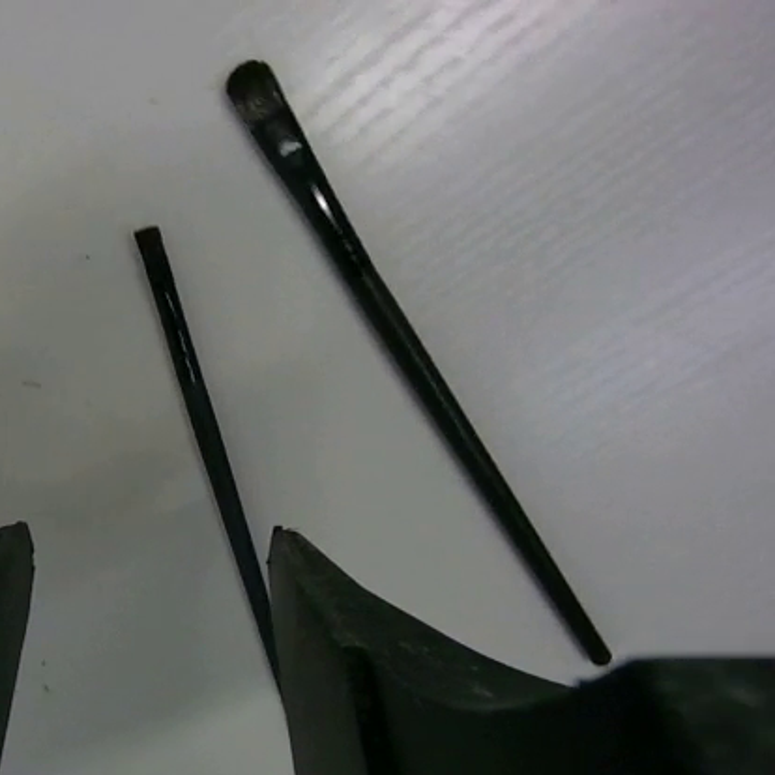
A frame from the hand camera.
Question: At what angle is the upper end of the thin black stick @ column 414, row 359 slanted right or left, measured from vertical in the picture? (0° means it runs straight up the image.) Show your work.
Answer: Ends: upper column 233, row 71; lower column 602, row 664
Result: 32 deg left.

